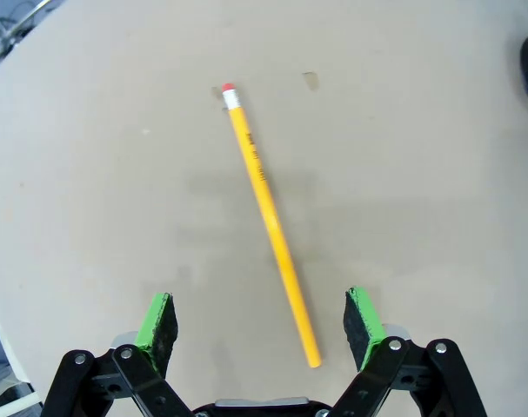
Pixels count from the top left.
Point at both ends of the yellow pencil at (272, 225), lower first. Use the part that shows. (316, 366) and (226, 84)
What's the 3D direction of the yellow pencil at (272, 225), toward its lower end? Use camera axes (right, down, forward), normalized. (0.30, 0.95, 0.03)
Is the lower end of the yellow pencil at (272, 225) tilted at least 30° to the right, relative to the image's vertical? no
